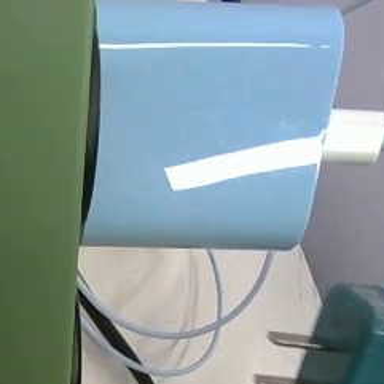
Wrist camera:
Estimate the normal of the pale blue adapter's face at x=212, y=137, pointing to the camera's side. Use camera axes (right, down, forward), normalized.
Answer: x=0.32, y=0.12, z=-0.94
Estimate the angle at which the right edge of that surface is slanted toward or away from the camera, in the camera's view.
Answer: 20 degrees away
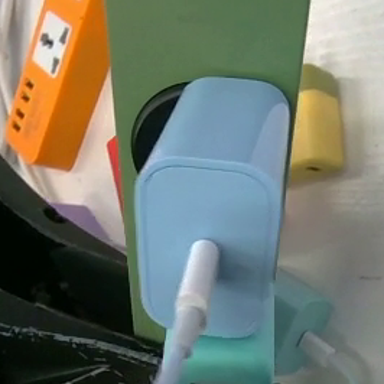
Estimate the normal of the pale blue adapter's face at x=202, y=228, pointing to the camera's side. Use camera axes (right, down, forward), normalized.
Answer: x=-0.14, y=0.40, z=-0.91
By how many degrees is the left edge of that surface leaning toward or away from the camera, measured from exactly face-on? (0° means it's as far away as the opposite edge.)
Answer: 8 degrees away
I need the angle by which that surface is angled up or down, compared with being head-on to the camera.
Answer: 27 degrees down
